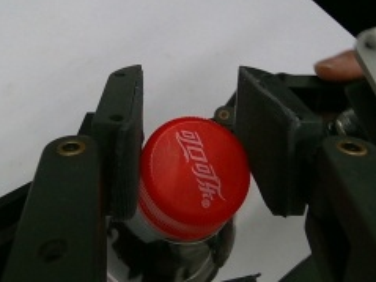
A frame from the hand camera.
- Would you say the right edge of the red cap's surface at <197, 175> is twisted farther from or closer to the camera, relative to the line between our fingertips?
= Farther
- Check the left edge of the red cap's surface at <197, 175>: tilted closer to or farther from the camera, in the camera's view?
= Closer
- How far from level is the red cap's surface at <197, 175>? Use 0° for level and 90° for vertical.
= 9 degrees
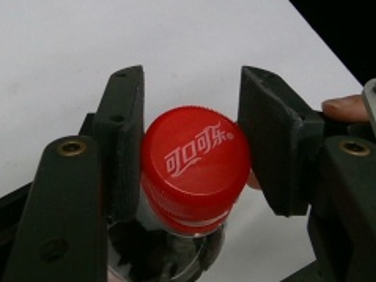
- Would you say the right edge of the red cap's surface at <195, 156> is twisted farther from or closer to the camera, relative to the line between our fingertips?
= Farther
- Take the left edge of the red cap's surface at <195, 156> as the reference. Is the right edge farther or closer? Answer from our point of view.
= Farther
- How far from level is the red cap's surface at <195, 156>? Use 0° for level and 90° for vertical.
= 16 degrees
